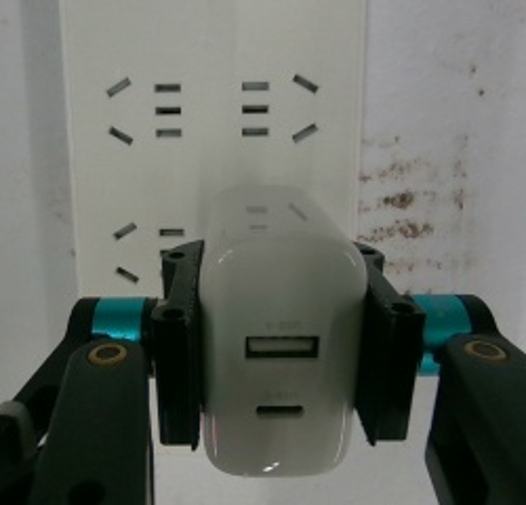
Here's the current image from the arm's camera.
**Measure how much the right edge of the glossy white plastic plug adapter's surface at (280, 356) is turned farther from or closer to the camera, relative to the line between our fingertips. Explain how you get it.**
Normal (right, down, forward): x=0.11, y=0.25, z=-0.96
Line between the fingertips: x=0.99, y=0.01, z=0.10
Result: farther by 1°

